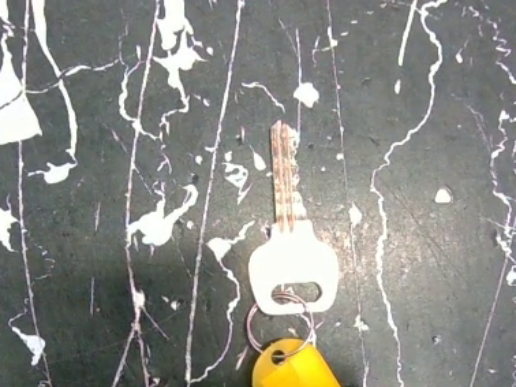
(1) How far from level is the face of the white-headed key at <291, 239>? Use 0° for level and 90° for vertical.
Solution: 1 deg.
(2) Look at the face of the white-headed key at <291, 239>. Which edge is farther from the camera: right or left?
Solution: The right edge.
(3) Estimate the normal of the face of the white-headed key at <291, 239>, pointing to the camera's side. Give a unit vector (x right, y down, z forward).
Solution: (0.09, -0.18, -0.98)
